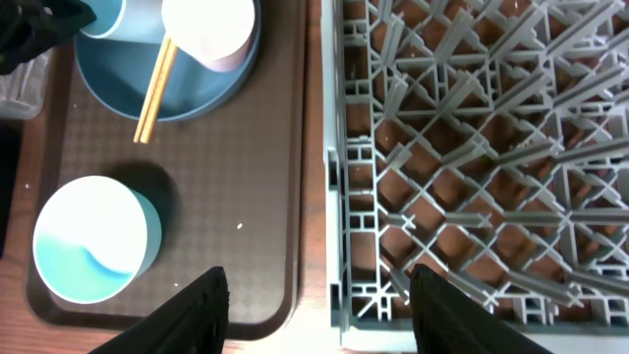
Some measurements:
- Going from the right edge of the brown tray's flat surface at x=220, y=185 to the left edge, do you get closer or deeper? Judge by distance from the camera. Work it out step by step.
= Normal (right, down, forward): x=-0.11, y=-0.12, z=-0.99
Result: Deeper.
